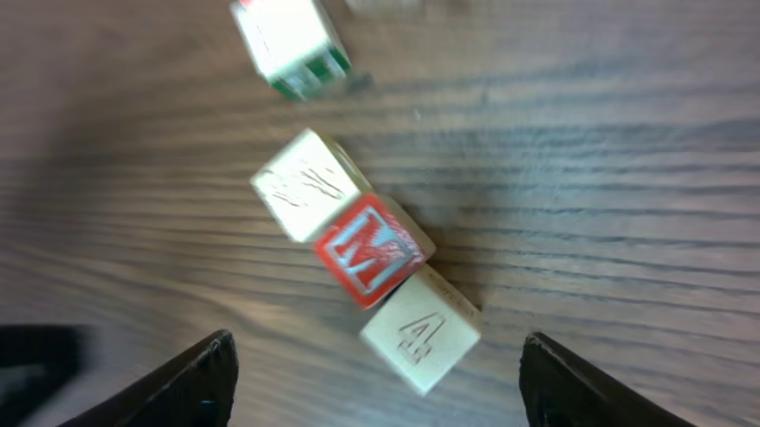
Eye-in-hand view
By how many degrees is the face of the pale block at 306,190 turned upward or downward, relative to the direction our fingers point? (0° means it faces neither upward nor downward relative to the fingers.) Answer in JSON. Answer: {"direction": "up", "degrees": 26}
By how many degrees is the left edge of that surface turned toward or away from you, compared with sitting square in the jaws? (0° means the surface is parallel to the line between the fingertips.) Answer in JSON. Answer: {"direction": "away", "degrees": 14}
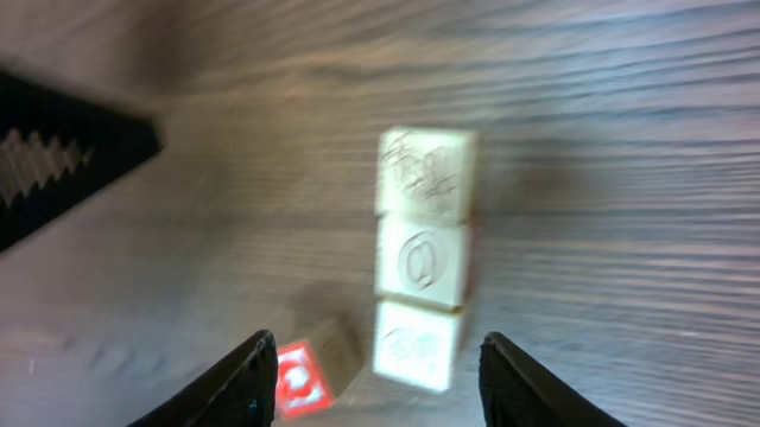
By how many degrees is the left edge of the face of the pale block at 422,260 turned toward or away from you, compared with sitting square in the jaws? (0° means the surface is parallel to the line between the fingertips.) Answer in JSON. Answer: {"direction": "away", "degrees": 22}
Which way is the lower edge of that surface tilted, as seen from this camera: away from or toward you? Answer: away
